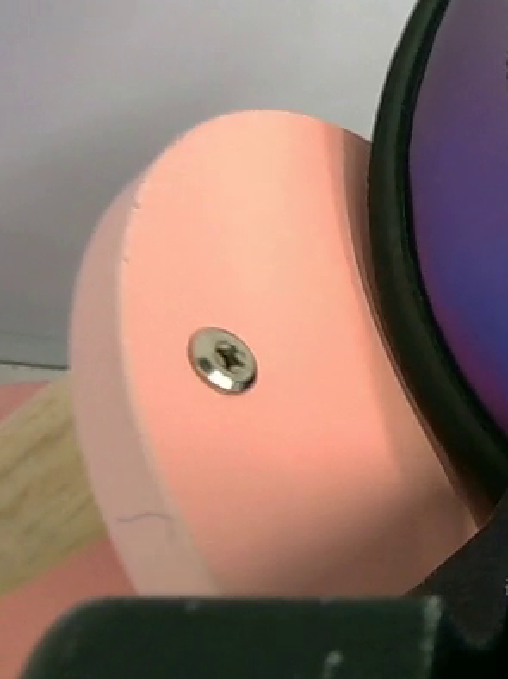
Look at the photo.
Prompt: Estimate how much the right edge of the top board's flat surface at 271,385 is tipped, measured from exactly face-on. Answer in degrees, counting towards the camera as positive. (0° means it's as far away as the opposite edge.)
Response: -30

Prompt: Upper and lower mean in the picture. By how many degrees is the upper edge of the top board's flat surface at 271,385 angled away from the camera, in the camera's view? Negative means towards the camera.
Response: 28

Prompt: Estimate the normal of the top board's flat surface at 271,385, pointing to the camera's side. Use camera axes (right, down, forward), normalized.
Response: [0.44, -0.46, -0.77]

